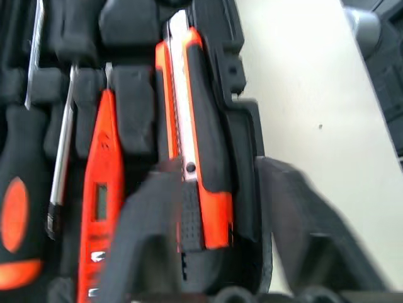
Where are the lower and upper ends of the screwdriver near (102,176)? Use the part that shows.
(92,301) and (113,64)
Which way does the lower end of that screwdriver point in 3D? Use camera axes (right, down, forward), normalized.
x=0.04, y=0.94, z=-0.33
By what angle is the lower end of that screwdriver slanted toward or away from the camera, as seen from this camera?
16° toward the camera
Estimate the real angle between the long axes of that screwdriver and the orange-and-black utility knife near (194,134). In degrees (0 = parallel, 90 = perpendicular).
9°
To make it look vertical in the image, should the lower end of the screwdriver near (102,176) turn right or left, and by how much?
Turn it 5° right
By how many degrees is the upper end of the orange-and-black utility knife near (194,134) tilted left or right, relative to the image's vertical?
12° left
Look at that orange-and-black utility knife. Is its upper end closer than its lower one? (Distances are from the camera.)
Nope
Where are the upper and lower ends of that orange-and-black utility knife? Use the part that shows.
(168,12) and (217,248)
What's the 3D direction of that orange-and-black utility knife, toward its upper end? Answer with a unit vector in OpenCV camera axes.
x=-0.19, y=-0.91, z=0.37
